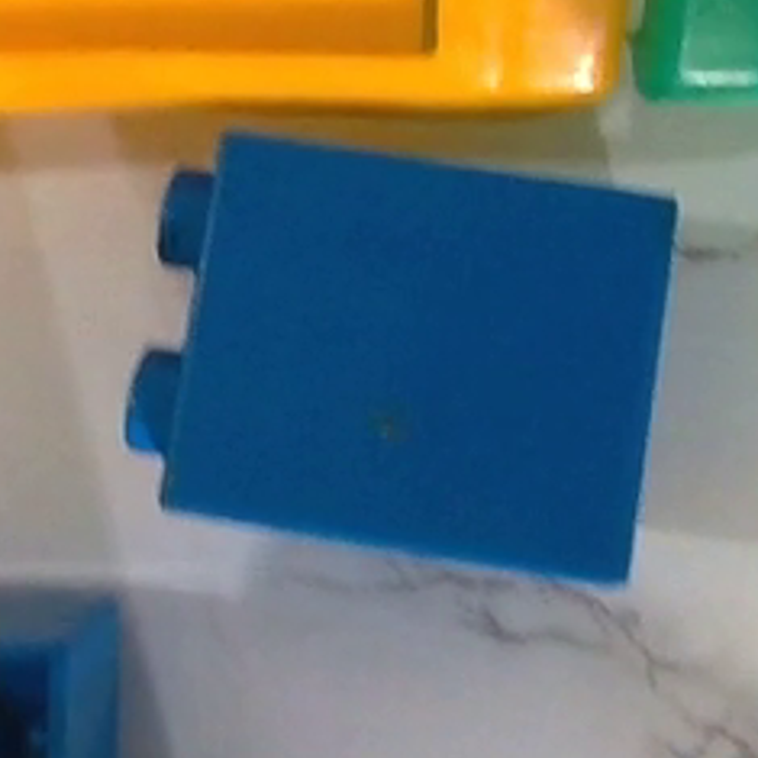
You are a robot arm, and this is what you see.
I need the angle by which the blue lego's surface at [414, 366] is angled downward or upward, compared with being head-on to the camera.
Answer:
Down by 4°.
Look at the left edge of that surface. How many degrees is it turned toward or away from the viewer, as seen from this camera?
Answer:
Away by 1°.
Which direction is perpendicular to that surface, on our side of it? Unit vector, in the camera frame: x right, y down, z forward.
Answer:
[-0.04, 0.08, -1.00]
